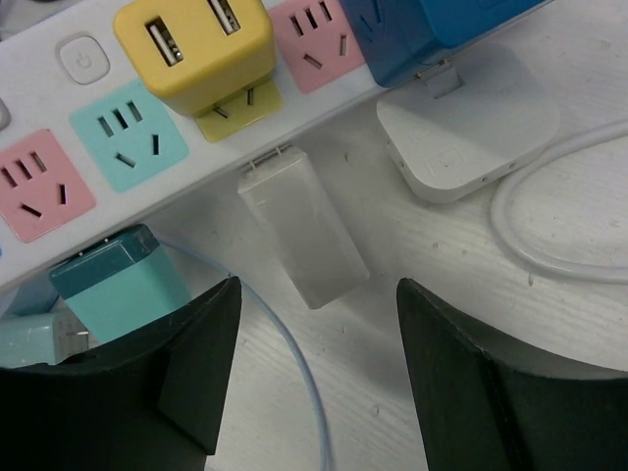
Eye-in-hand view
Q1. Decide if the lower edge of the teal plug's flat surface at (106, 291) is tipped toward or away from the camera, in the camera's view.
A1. away

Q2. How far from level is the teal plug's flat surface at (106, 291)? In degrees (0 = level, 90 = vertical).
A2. 33°

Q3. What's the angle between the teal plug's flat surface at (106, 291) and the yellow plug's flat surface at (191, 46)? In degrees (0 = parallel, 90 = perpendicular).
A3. 2°

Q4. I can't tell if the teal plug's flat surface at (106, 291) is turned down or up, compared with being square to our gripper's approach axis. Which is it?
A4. up

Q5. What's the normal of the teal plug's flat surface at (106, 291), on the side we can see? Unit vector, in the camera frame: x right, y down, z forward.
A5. (0.08, 0.24, -0.97)

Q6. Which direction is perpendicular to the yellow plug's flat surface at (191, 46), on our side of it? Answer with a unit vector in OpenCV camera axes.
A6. (0.07, 0.20, -0.98)

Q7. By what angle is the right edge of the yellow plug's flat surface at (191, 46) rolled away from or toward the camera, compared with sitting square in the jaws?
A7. 5° away

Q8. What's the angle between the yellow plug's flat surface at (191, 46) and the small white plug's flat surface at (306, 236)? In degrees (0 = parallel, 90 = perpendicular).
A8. 8°

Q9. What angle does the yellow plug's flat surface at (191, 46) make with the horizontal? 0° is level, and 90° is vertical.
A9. 30°

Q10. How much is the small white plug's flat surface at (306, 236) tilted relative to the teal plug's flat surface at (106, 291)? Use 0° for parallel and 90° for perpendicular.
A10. 6°

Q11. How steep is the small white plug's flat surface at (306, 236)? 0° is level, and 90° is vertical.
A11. 35°

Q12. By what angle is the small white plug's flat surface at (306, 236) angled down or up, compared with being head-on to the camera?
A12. 20° down

